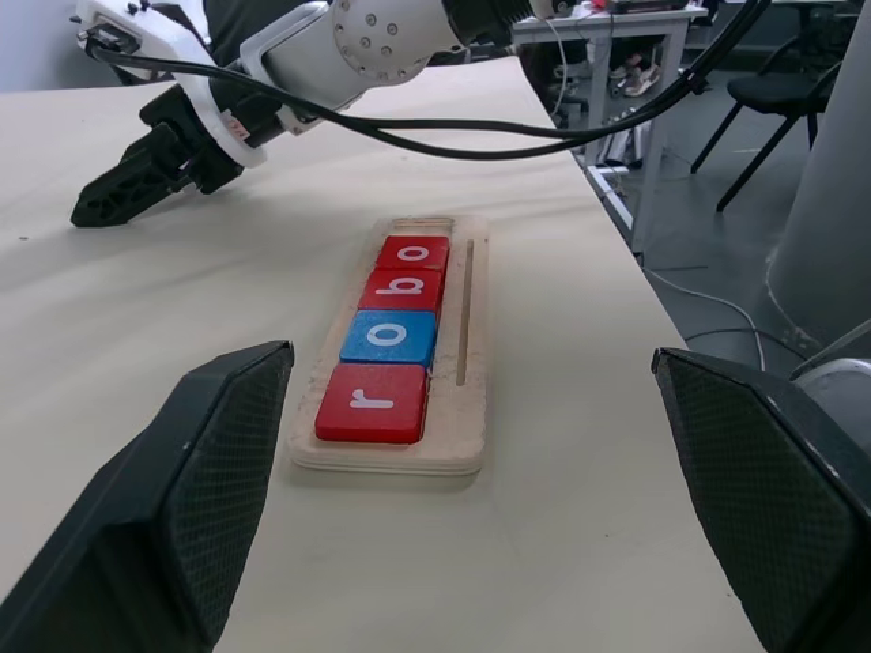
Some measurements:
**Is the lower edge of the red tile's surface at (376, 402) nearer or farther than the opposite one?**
Nearer.

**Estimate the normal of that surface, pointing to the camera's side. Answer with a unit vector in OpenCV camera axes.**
(-0.06, -0.80, -0.60)

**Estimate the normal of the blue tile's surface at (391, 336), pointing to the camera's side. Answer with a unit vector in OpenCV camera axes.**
(-0.06, -0.83, -0.56)

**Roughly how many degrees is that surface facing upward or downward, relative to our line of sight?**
55° upward.

